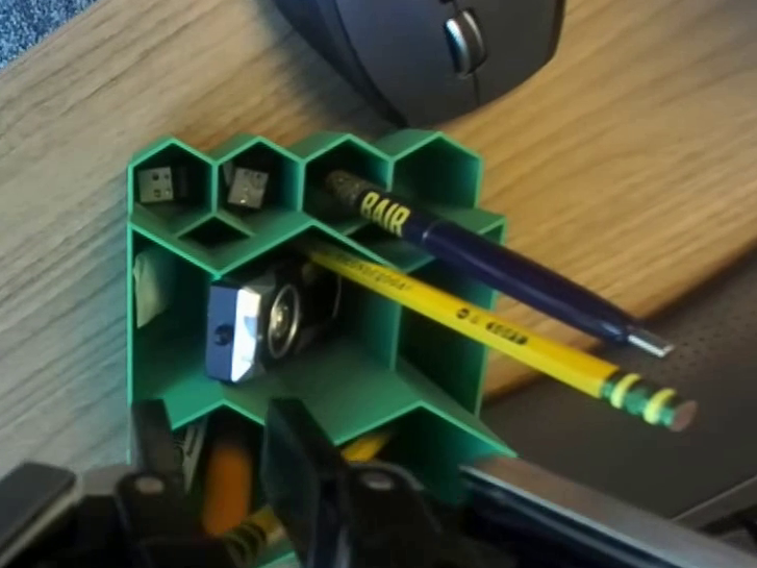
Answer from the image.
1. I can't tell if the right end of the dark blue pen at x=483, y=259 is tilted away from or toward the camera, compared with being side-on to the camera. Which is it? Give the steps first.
Ends: right x=668, y=353; left x=325, y=179
Axis, left to right (right, down, forward): (0.62, 0.42, -0.66)
Result: toward the camera
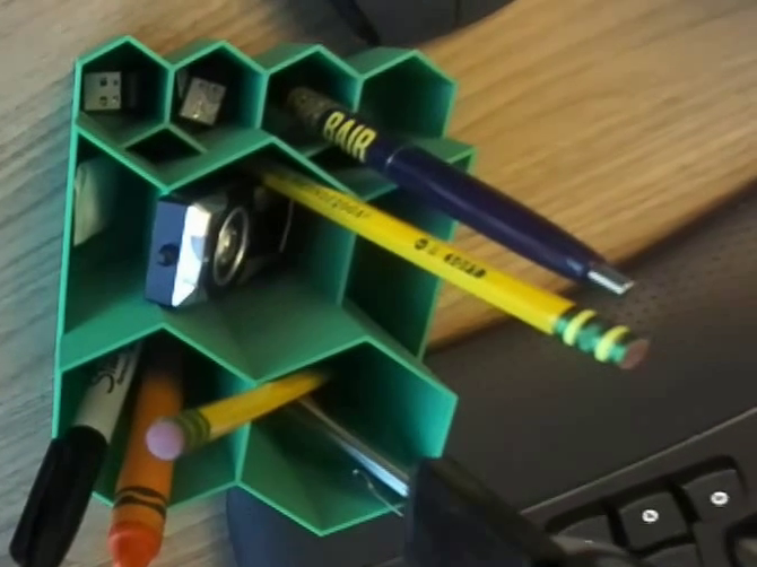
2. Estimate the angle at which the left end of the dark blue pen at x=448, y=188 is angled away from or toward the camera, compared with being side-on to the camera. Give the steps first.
Ends: left x=288, y=96; right x=626, y=291
Axis, right to left (right, down, forward): (-0.63, -0.51, 0.58)
Result: away from the camera by 37°
